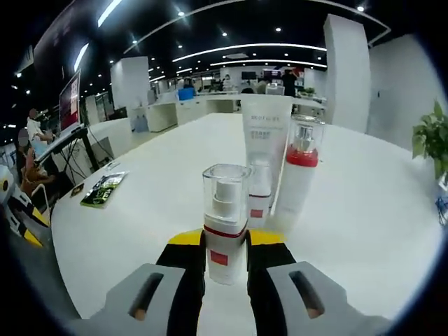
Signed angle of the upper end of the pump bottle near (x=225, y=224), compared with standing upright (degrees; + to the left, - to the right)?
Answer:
-7
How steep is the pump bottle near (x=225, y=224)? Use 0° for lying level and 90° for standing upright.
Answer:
75 degrees
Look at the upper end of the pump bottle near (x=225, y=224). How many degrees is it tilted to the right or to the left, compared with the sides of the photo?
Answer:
to the right by 3 degrees
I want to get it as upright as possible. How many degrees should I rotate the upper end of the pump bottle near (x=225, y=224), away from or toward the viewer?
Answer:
turn it toward the viewer by 13 degrees
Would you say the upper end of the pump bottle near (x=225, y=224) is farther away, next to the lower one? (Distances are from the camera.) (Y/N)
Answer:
N
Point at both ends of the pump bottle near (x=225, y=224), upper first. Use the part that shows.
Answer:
(x=228, y=164) and (x=222, y=284)
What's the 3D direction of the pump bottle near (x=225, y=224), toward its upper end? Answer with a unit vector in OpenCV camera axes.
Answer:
(0.03, -0.95, -0.30)
